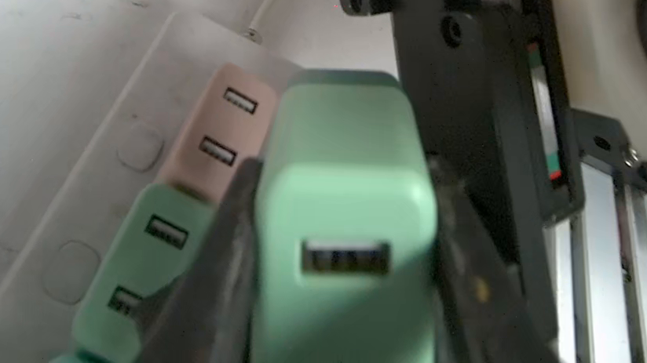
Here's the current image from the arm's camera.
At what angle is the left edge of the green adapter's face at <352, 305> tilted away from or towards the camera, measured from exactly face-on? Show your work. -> Normal (right, down, forward): [0.01, 0.48, -0.88]
Result: Towards by 4°.
